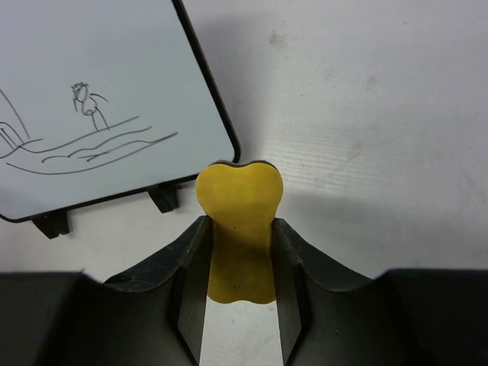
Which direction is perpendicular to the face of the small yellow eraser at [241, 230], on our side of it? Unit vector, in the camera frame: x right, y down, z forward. (-0.03, 0.19, -0.98)
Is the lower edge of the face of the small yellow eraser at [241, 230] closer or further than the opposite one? Further.
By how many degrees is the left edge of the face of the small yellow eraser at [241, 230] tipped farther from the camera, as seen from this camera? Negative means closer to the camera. 2
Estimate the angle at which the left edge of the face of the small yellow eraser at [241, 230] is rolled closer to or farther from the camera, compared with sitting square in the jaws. Farther from the camera by 2 deg.
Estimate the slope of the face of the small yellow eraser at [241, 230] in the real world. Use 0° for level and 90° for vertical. 21 deg.
